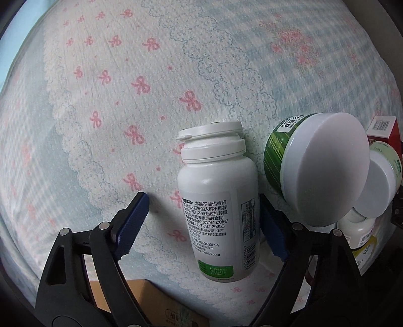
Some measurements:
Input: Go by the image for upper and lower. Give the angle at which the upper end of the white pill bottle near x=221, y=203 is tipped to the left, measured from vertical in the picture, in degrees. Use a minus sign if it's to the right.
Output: 7
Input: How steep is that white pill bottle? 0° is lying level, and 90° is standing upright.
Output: 7 degrees
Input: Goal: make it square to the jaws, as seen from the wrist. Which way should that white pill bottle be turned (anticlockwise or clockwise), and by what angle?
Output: turn it 9 degrees clockwise
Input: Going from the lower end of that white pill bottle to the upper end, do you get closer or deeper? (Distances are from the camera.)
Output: closer
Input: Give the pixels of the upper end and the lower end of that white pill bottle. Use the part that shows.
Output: x=209, y=123 and x=229, y=282
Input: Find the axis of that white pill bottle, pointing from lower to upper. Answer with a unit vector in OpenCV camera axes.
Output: (-0.15, -0.99, -0.08)
